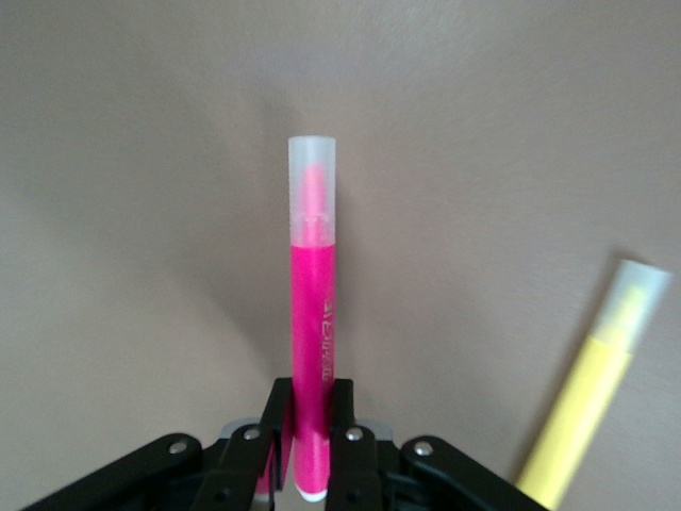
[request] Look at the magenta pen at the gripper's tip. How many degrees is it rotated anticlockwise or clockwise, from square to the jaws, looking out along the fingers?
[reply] 1° clockwise
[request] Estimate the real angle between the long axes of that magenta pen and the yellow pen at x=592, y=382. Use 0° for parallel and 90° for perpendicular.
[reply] 17°
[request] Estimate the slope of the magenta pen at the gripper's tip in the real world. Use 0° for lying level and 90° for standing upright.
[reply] 3°
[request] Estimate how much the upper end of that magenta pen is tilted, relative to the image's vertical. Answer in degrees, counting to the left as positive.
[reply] 0
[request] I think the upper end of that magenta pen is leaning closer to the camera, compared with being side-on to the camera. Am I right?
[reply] Yes
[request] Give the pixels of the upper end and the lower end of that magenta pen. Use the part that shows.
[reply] x=312, y=136 and x=313, y=501
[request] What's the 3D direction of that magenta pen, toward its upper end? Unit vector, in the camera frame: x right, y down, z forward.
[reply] (0.01, -0.99, -0.16)
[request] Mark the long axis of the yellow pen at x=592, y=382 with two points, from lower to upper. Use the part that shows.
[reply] x=534, y=499 and x=650, y=265
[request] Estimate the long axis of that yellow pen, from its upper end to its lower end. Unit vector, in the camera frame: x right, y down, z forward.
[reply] (-0.29, 0.93, 0.23)
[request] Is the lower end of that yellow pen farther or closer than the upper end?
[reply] Farther
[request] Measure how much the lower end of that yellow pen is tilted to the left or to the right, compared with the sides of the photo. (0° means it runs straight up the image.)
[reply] 26° left
